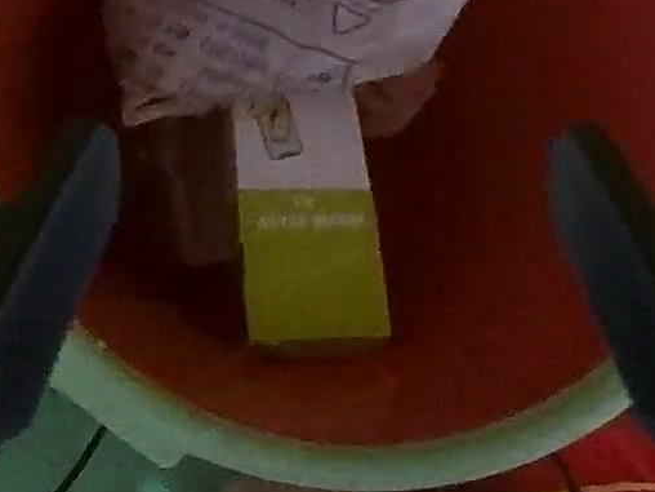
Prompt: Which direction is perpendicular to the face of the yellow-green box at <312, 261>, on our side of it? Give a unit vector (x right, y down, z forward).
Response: (0.21, -0.39, -0.90)

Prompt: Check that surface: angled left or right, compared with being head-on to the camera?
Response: right

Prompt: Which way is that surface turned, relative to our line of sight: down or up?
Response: up

